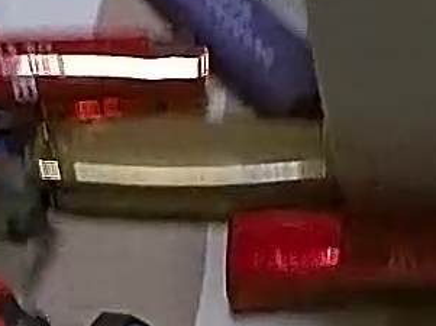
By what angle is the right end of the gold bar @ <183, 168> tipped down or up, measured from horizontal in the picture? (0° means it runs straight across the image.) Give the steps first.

Ends: right <333, 166>; left <35, 167>
Result: 0°

